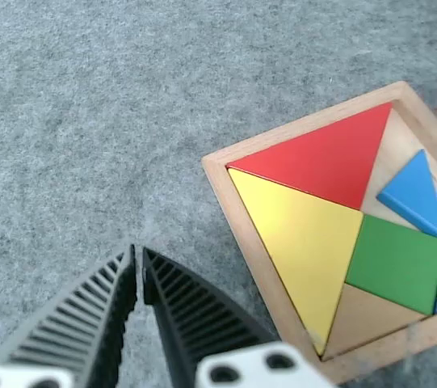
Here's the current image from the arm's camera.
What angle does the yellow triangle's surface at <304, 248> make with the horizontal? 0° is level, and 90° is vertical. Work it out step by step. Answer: Normal (right, down, forward): x=-0.06, y=-0.42, z=-0.91
Up: x=-0.03, y=-0.40, z=-0.92
Result: 2°
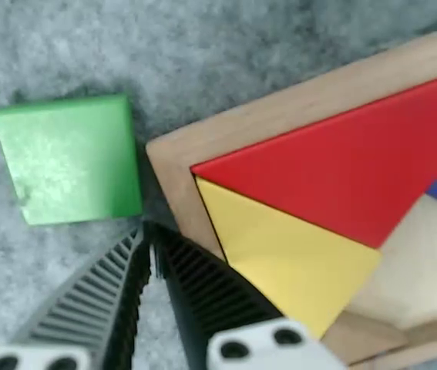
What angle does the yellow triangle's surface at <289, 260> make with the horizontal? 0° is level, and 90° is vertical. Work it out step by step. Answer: Normal (right, down, forward): x=0.13, y=0.36, z=-0.92
Up: x=0.08, y=0.42, z=-0.91
Result: 4°
